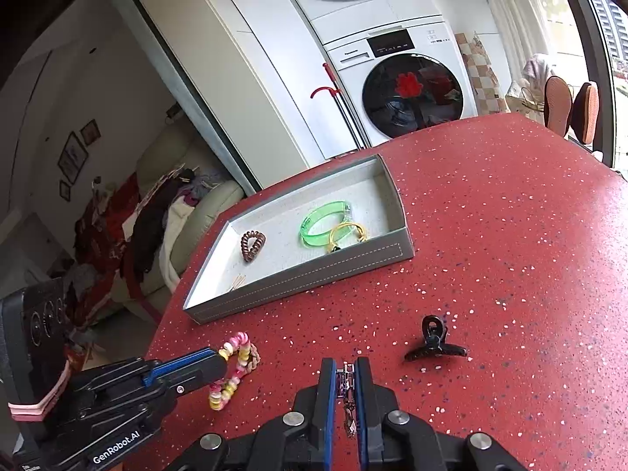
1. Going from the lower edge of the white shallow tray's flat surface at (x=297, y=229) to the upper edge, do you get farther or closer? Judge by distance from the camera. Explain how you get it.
Normal (right, down, forward): x=-0.45, y=-0.75, z=-0.48
Result: farther
